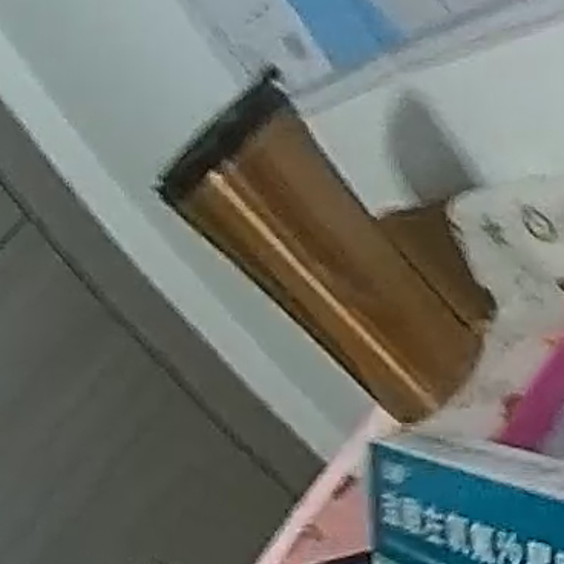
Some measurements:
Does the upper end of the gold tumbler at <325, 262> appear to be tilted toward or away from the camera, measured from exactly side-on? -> Toward.
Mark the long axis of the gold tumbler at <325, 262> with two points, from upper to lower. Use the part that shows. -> <200, 131> and <456, 390>
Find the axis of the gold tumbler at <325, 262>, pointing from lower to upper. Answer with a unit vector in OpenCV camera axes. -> [-0.70, -0.65, -0.30]
